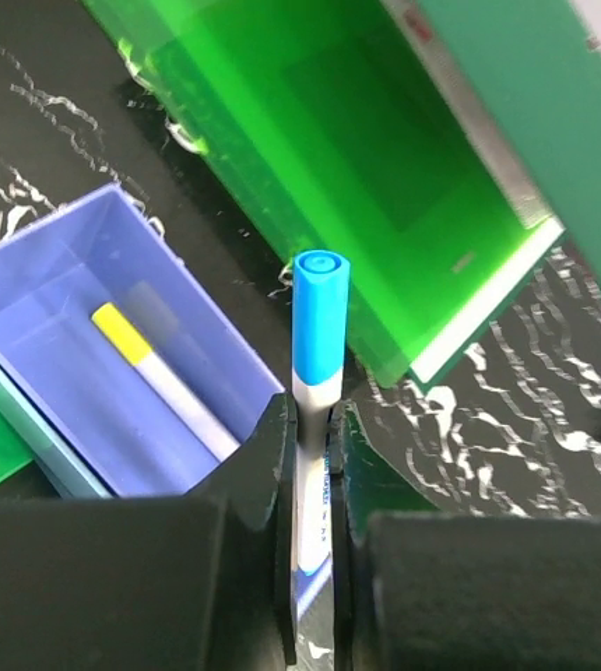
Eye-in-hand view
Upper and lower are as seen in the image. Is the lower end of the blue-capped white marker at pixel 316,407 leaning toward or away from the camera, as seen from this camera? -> away from the camera
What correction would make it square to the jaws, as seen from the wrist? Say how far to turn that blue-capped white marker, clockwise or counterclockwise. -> turn it 1 degree counterclockwise
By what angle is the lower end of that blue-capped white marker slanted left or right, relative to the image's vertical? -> 2 degrees left
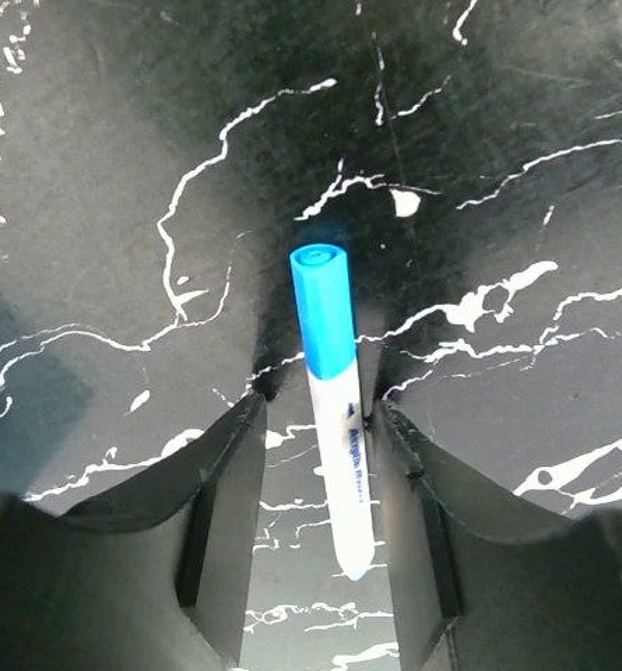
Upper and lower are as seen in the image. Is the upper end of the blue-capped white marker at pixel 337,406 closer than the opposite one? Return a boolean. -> true
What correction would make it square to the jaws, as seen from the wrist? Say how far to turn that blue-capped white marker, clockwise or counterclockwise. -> turn it 6 degrees clockwise
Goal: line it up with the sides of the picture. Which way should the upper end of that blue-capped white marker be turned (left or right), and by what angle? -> turn it 7 degrees right
